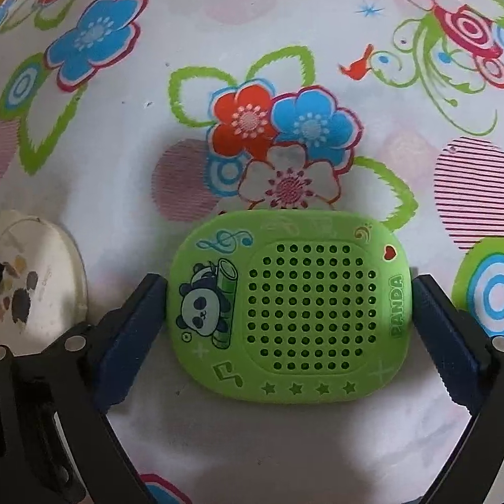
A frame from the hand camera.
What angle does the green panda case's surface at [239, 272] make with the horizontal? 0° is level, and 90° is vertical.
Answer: 1 degree.
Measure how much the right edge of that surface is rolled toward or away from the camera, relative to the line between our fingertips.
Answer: 0 degrees.
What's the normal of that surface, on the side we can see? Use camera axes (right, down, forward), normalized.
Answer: (-0.11, -0.16, -0.98)
